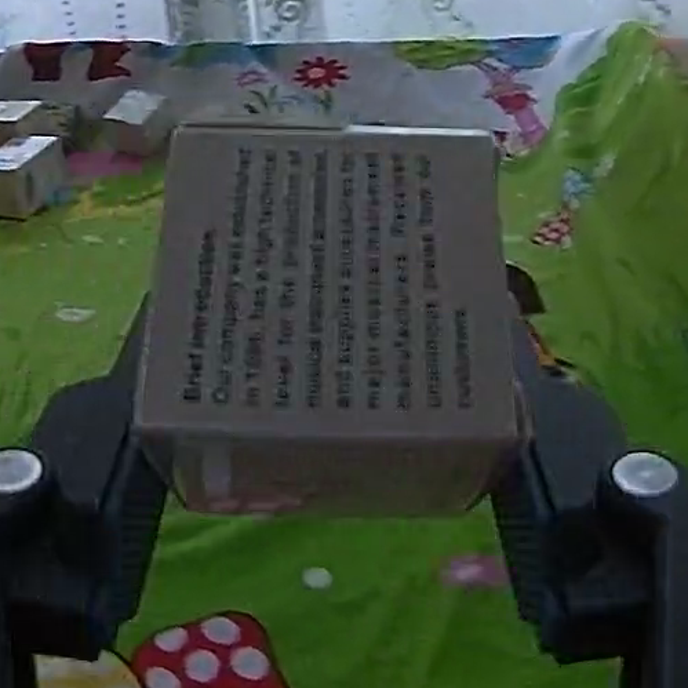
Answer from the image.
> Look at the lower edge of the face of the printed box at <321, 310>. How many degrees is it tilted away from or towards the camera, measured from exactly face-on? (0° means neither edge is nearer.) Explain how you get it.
Normal (right, down, forward): x=0.02, y=-0.36, z=-0.93
Result: 23 degrees towards.
